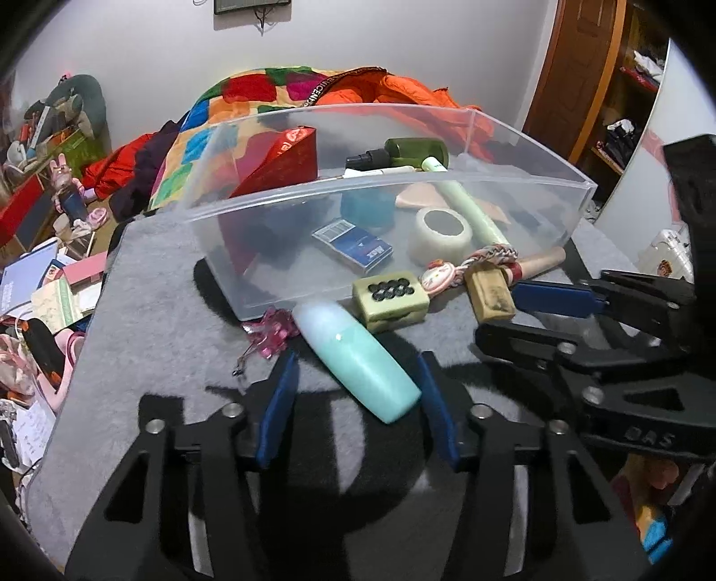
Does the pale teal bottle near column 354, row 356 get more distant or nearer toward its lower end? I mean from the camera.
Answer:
Nearer.
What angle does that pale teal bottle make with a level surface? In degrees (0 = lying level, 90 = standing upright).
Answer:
2 degrees.
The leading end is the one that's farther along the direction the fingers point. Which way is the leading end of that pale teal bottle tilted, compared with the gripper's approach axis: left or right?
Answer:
Left.
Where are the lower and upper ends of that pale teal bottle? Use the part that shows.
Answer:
column 407, row 411 and column 303, row 300
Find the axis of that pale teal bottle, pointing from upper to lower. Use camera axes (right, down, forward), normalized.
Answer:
[0.65, 0.61, -0.45]
